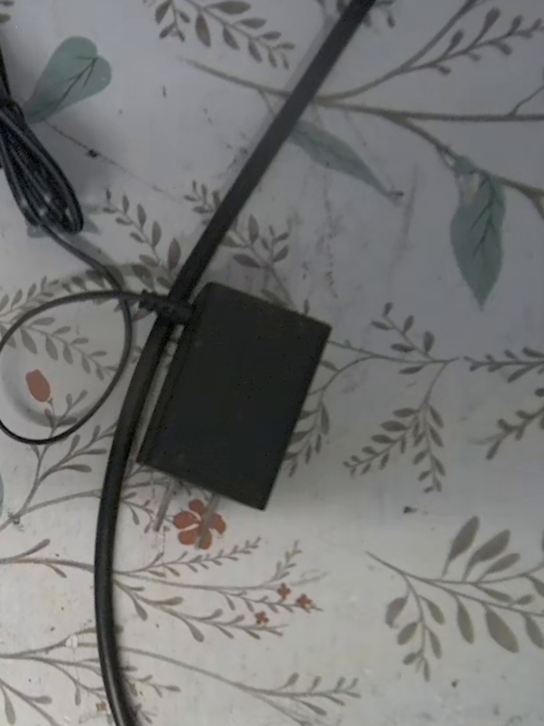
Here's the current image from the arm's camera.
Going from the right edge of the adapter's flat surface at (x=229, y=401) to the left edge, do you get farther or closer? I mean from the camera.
Closer
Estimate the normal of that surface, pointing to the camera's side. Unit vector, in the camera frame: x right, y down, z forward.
[0.31, -0.14, -0.94]
